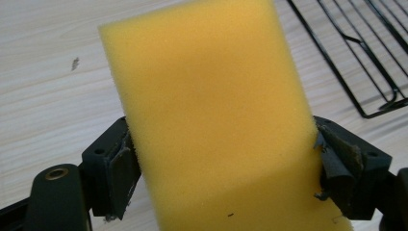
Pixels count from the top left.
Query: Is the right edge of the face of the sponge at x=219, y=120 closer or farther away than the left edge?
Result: Farther away.
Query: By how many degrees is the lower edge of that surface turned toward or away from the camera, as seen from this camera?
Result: 3° toward.
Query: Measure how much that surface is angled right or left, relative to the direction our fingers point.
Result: 5° right.
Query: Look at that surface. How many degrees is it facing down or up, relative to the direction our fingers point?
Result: 22° up.
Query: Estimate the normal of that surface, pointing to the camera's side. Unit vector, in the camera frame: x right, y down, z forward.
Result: x=0.07, y=-0.08, z=-0.99
